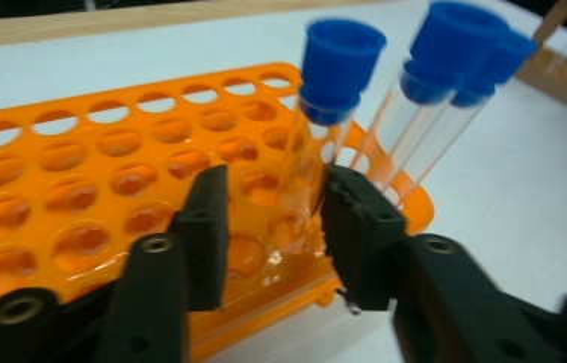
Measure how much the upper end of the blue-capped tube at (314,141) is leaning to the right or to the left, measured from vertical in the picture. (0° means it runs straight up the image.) right by 16°
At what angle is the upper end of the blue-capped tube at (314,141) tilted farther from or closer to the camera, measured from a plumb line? closer by 5°
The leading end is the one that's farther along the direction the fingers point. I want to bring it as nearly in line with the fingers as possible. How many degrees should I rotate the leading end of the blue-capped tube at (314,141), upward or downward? turn it up by 56°
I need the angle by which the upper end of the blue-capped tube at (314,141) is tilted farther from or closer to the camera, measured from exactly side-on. closer by 51°
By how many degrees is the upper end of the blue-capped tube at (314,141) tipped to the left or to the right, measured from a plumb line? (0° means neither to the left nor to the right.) left by 3°
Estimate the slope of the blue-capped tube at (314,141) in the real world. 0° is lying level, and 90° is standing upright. 84°
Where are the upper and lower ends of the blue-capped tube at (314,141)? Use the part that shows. (349,20) and (283,250)
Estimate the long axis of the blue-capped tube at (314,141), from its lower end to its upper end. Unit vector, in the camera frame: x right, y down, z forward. (0.13, -0.61, -0.79)
